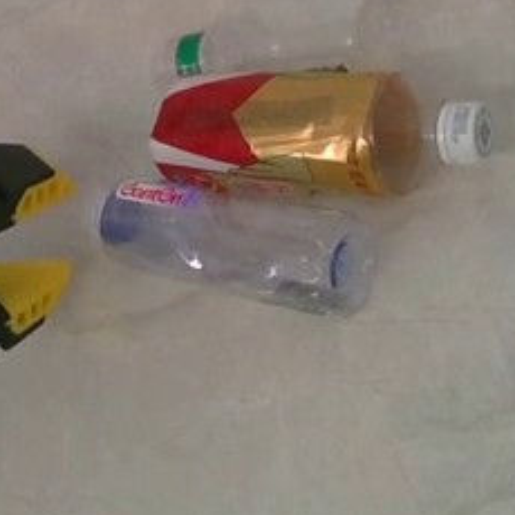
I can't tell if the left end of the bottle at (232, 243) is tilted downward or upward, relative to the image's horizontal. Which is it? Upward.
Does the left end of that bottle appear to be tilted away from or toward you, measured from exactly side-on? Away from me.
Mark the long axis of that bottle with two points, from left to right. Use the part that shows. (100, 211) and (372, 276)
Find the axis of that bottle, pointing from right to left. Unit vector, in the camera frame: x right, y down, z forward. [-0.86, -0.20, 0.48]
